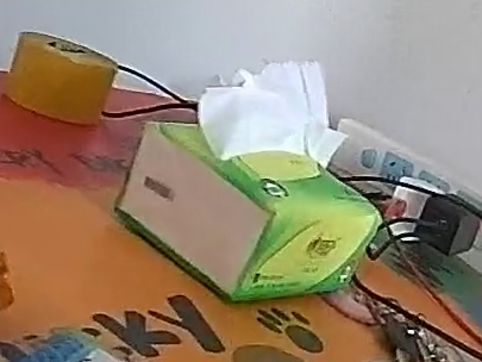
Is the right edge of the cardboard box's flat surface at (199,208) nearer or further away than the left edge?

nearer

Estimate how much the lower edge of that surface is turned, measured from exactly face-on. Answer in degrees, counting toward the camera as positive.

0

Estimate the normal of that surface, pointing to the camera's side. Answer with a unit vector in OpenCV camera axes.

[-0.55, -0.03, -0.83]

